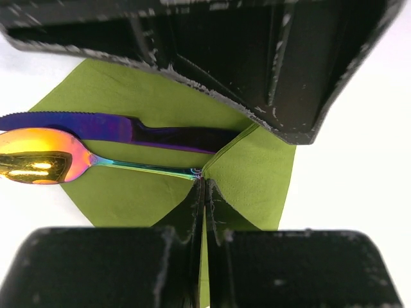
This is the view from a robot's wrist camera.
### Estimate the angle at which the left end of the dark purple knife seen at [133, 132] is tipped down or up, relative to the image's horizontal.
8° up

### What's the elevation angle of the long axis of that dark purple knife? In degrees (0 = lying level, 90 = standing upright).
0°

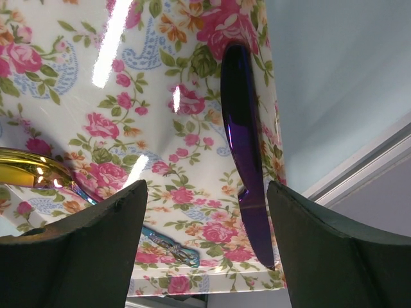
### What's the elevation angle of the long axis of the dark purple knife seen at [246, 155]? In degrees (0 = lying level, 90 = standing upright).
1°

